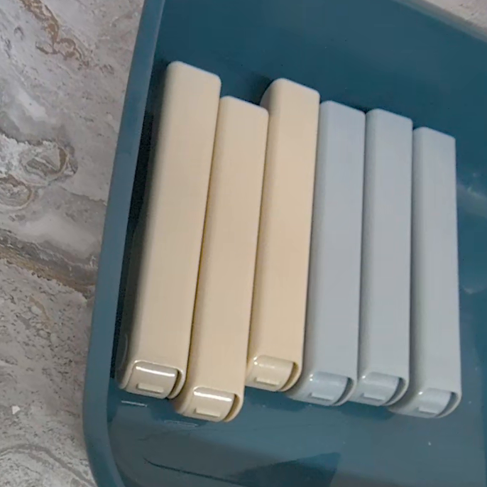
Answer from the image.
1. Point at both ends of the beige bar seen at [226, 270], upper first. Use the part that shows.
[242, 97] and [212, 420]
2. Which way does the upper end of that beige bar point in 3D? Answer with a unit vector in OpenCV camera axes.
(0.06, -0.88, 0.47)
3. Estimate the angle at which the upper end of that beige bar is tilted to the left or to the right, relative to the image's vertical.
Right by 5 degrees
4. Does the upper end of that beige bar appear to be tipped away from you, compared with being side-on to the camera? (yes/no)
Yes
